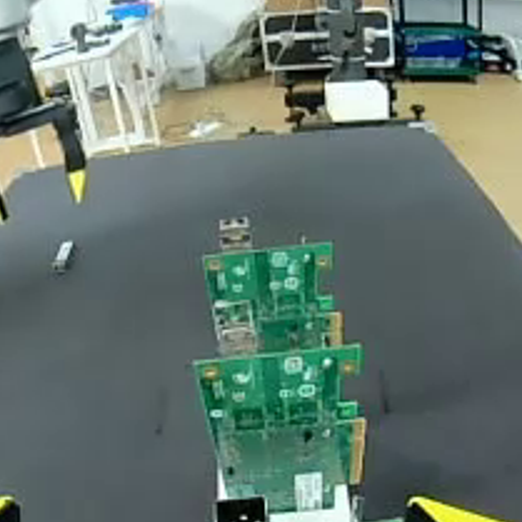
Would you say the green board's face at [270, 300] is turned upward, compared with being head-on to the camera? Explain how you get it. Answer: Normal (right, down, forward): (0.05, 0.58, -0.81)
Result: No
